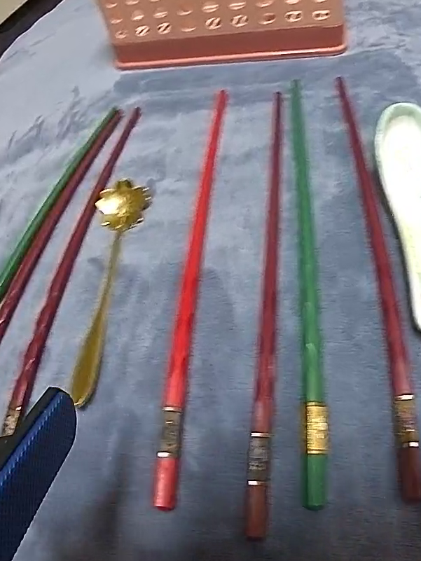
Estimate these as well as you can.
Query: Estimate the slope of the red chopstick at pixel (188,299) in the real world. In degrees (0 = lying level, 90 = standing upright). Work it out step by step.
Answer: Ends: lower (163,509); upper (223,90)
Axis, upper to lower (right, down, forward): x=-0.10, y=0.85, z=-0.51
Up: x=-0.21, y=-0.50, z=-0.84
Result: 1 degree
